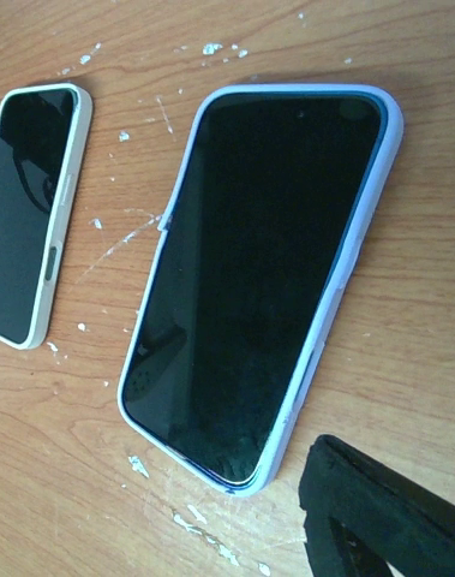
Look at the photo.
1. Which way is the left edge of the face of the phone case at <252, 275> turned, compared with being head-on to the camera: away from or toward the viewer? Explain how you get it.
Normal (right, down, forward): (-0.47, -0.04, -0.88)
Result: away from the viewer
